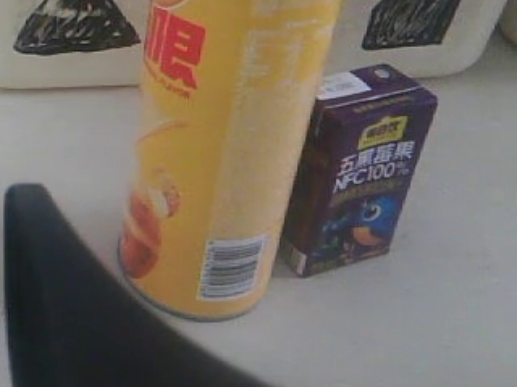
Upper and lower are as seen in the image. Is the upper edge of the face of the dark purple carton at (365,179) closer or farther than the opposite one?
Closer.
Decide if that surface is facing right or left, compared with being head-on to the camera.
Right.
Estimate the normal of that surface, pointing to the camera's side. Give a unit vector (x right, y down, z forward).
[0.54, 0.63, -0.55]
